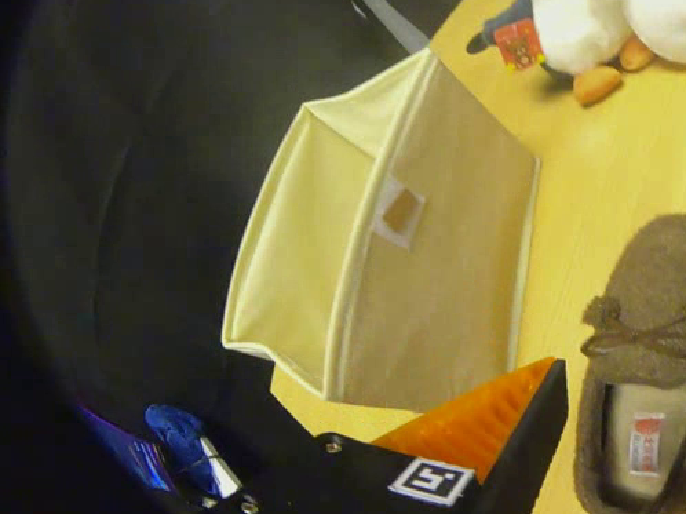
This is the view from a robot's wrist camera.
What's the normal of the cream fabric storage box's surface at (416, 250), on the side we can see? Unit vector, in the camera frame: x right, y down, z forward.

(0.55, 0.00, -0.84)

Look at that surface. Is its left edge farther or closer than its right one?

Closer.

